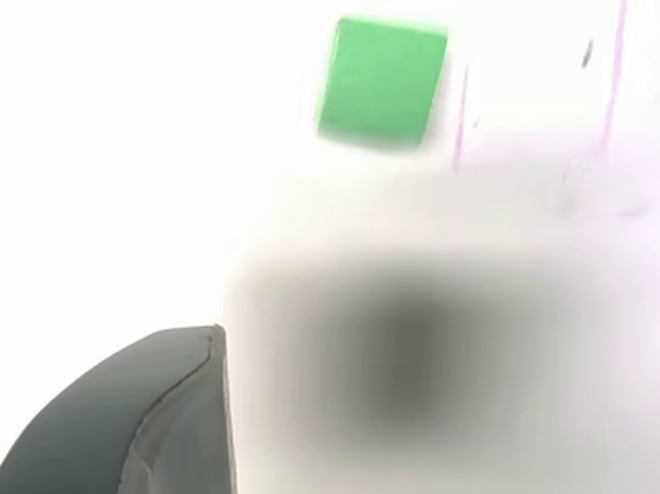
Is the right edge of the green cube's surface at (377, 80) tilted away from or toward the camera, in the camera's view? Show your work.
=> Normal (right, down, forward): [0.08, 0.18, -0.98]
Result: Away.
